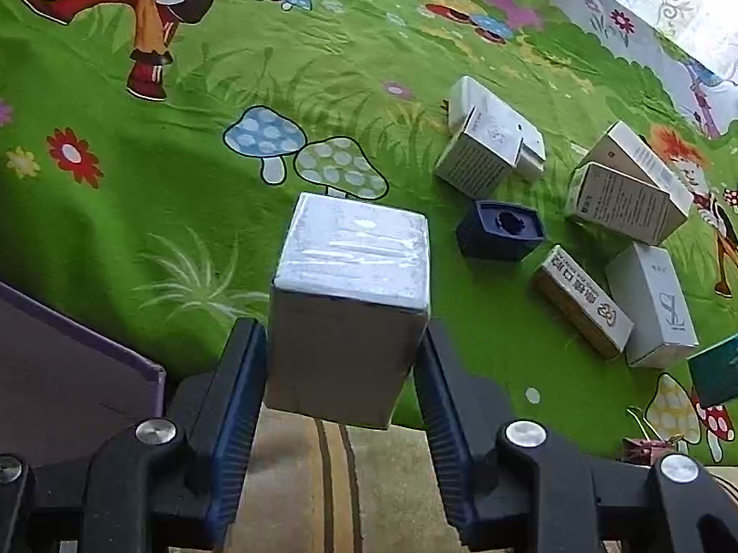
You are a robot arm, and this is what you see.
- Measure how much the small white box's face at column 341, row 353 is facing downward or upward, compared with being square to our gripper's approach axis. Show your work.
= Normal (right, down, forward): [-0.03, 0.61, -0.79]
Fingers: [-0.07, -0.41, 0.91]
Result: Down by 13°
